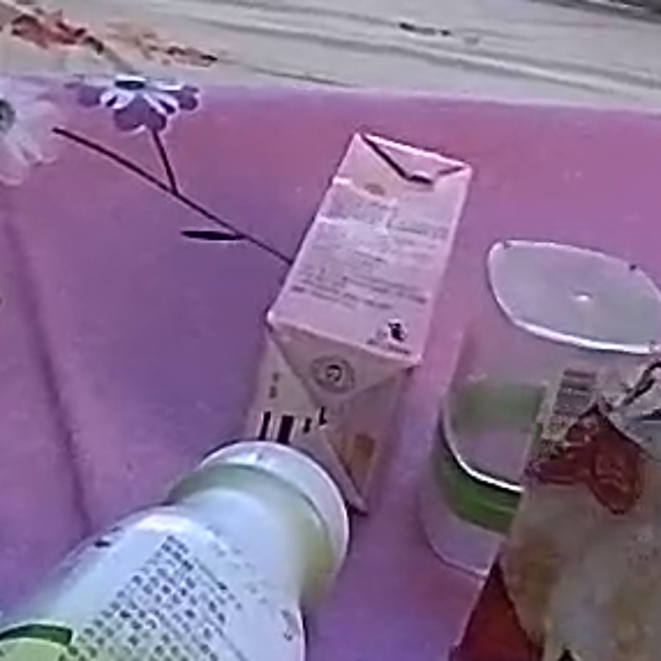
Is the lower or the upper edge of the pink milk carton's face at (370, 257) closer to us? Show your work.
Normal (right, down, forward): [0.22, -0.83, -0.51]
Result: The lower edge.
